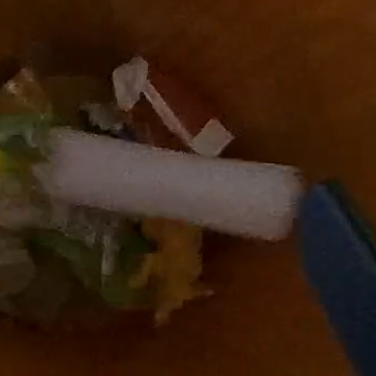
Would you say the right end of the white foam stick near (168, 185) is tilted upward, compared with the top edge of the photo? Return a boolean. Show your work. Ends: right (300, 206); left (37, 159)
Result: false
